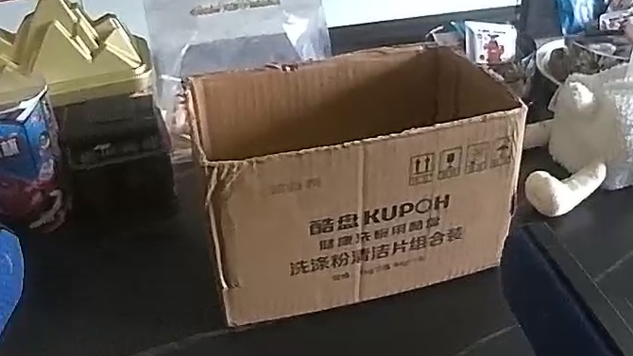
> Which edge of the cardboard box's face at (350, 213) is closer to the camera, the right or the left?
the left edge
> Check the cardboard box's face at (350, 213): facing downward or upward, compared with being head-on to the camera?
downward
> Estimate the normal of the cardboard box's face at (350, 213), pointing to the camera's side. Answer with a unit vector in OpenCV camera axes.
[0.25, 0.54, -0.80]
